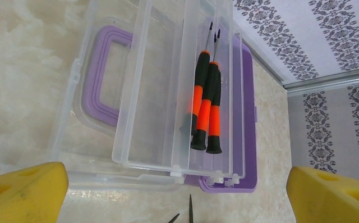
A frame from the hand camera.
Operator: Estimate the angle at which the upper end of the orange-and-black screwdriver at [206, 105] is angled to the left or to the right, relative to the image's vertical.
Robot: right by 11 degrees
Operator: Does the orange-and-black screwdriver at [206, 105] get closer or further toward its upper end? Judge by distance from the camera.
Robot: further
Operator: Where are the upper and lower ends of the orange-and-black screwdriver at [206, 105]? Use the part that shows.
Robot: [214, 61] and [197, 149]
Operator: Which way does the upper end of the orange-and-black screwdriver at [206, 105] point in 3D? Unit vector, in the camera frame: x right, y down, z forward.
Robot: [0.23, -0.91, 0.36]
